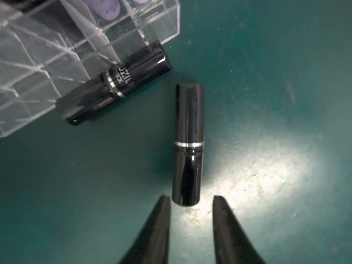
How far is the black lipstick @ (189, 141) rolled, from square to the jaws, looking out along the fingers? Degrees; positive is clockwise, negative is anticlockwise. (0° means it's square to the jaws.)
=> 3
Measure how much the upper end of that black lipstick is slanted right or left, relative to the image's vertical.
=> right by 2°
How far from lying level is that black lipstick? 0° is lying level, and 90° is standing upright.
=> 0°
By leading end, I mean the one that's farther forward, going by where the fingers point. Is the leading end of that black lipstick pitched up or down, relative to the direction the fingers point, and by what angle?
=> up by 66°
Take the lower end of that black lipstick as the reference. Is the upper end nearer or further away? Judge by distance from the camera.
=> nearer
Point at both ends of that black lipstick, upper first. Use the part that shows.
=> (191, 83) and (186, 206)
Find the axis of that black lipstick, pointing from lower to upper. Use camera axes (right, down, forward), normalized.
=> [0.03, -0.98, -0.17]
